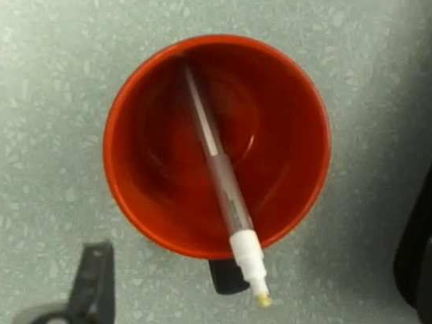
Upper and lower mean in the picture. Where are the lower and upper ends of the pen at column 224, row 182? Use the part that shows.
column 265, row 306 and column 183, row 59
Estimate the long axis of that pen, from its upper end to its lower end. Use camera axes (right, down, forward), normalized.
x=0.26, y=0.79, z=-0.55
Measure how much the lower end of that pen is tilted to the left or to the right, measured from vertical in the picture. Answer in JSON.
{"direction": "right", "degrees": 18}
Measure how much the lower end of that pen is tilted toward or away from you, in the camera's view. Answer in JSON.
{"direction": "toward", "degrees": 33}
